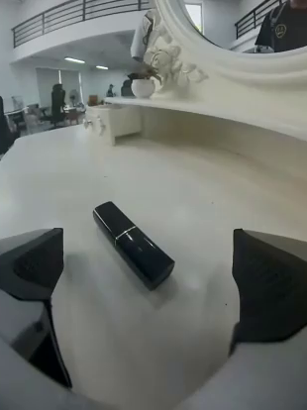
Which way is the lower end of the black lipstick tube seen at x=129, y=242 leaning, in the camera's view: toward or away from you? toward me
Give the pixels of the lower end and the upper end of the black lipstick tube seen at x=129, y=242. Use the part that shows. x=164, y=280 and x=99, y=204
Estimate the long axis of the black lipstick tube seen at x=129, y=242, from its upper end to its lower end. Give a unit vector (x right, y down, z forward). (0.67, 0.56, -0.48)
